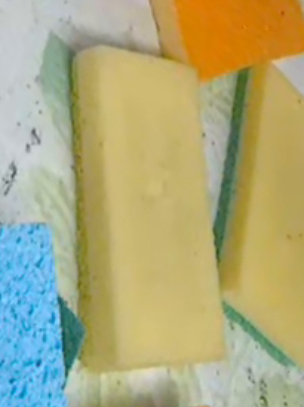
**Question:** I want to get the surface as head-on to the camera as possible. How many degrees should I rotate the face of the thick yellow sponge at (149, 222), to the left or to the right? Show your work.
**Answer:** Normal (right, down, forward): x=0.75, y=-0.14, z=-0.64
Result: Turn it left by 49°.

